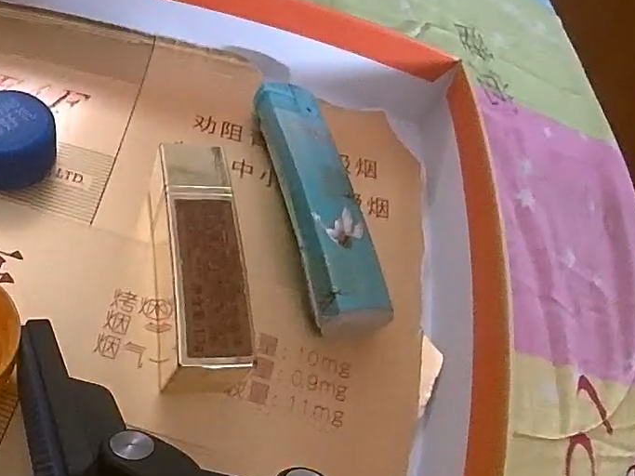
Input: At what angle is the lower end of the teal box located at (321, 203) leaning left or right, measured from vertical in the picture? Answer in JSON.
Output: {"direction": "right", "degrees": 19}
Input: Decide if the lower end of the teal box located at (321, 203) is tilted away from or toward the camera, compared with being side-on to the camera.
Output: toward
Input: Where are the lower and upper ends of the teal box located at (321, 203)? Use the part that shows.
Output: (359, 333) and (271, 77)
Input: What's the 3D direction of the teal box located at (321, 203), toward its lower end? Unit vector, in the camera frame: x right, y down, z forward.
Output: x=0.28, y=0.83, z=-0.47
